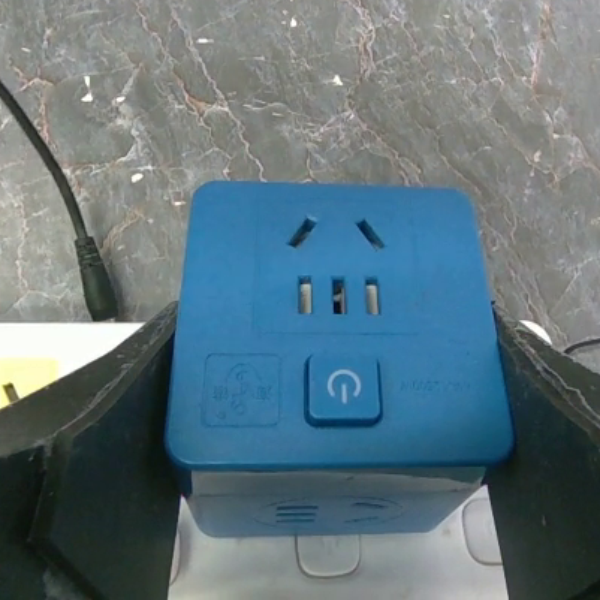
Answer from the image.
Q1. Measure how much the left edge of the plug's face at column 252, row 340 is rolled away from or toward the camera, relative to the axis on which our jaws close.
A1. toward the camera by 7 degrees

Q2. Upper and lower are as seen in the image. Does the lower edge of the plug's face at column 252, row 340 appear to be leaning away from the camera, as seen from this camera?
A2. no

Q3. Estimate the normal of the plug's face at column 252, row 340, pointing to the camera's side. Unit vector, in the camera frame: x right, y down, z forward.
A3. (0.05, -0.41, -0.91)

